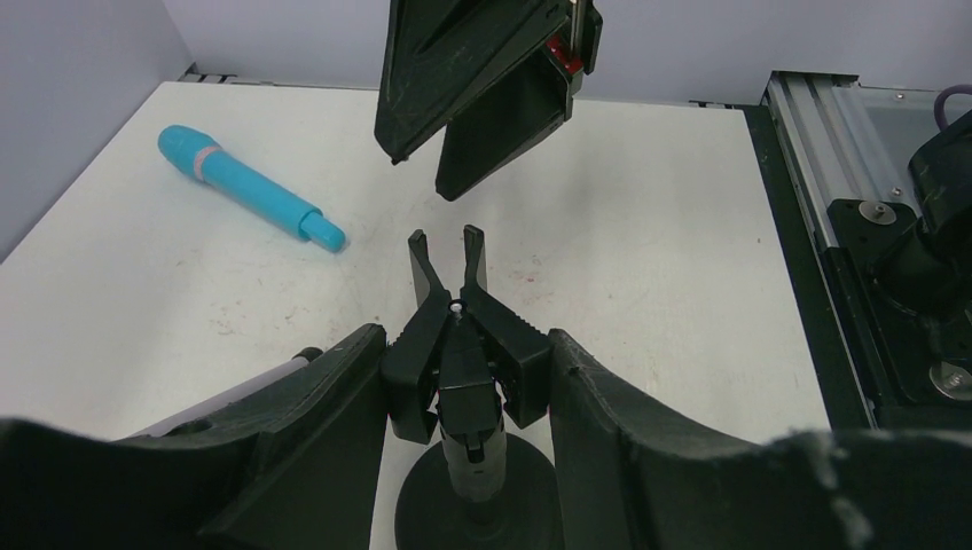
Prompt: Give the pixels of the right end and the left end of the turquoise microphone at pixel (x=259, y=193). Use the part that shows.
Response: (x=344, y=245) and (x=160, y=133)

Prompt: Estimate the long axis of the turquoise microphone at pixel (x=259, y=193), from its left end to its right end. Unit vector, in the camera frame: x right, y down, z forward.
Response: (0.83, 0.47, -0.29)

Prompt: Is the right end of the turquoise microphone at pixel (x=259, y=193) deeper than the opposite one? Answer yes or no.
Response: no

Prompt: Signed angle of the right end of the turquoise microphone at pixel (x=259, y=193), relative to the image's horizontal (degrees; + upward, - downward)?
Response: -31

